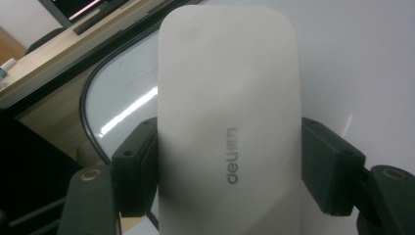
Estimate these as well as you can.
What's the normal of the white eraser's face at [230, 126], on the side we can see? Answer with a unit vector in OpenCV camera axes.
[0.04, -0.10, -0.99]
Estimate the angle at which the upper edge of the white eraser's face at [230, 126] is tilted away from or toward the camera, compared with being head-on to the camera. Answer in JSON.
{"direction": "away", "degrees": 3}
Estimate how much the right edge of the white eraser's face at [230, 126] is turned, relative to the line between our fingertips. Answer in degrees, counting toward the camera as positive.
-2
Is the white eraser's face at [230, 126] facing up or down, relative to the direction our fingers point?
up
